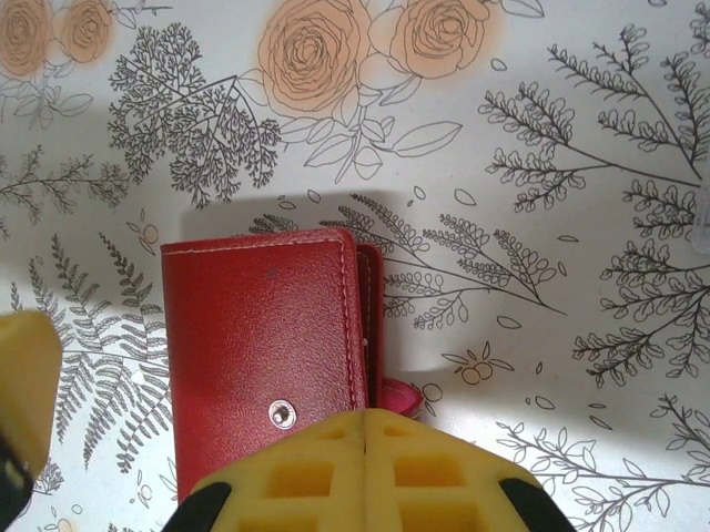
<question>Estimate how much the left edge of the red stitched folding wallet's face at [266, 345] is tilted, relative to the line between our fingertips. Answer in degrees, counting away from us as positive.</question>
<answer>22</answer>
